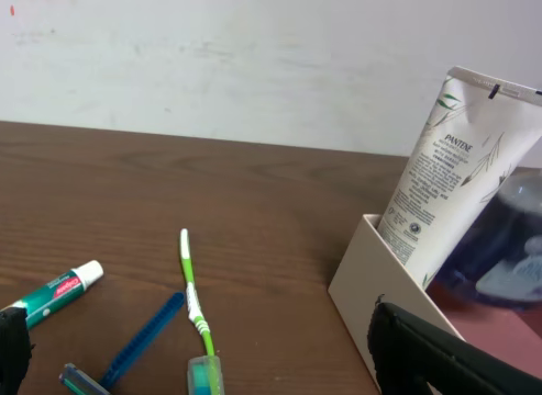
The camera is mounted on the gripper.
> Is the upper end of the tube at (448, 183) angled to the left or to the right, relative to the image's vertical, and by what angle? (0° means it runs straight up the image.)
to the right by 30 deg
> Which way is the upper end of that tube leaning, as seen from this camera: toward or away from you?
toward me
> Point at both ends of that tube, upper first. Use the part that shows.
(511, 76) and (396, 274)
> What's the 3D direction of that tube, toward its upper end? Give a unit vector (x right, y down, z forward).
x=0.29, y=-0.88, z=-0.39
